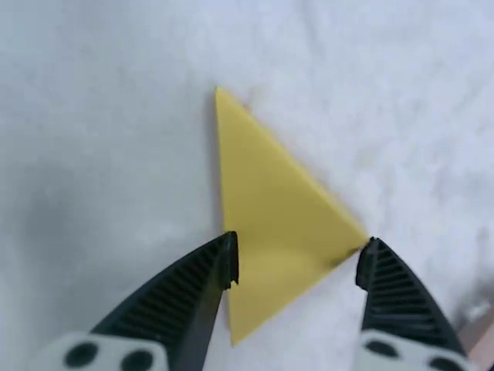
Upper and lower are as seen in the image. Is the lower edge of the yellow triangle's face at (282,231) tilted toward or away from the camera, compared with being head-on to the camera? Away.
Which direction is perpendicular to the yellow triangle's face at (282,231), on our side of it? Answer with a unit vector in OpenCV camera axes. x=-0.14, y=0.30, z=-0.94
